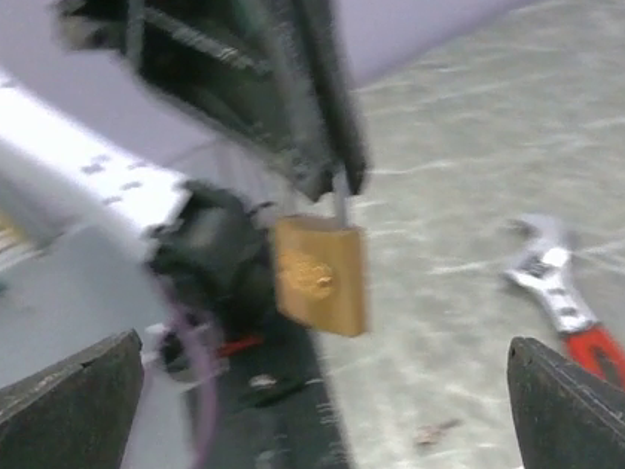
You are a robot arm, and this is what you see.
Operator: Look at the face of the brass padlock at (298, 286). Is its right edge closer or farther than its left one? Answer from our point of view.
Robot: Closer
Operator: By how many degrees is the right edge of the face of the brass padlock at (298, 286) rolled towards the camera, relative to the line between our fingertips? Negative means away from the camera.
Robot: 41
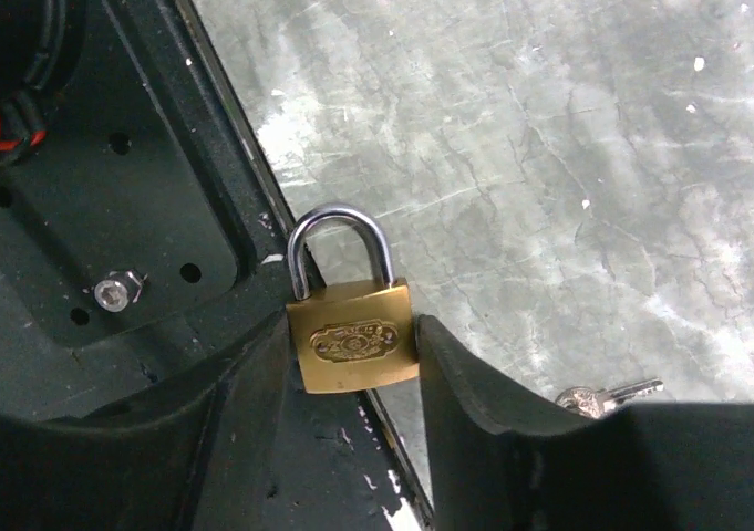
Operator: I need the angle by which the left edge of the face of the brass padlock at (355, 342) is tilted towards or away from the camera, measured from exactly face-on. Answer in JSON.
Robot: {"direction": "away", "degrees": 2}
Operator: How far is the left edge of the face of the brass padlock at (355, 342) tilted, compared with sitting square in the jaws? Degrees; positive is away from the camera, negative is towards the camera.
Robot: 0
